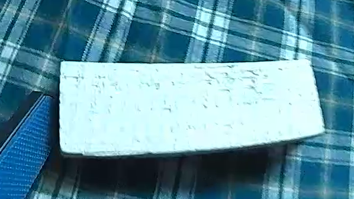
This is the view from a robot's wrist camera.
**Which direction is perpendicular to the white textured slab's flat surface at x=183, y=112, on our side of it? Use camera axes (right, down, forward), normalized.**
x=0.19, y=-0.25, z=-0.95

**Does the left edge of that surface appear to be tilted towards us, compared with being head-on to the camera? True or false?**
true

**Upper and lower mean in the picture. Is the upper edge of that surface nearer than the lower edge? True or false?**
false

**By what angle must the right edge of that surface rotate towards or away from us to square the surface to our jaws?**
turn it towards us by 15 degrees

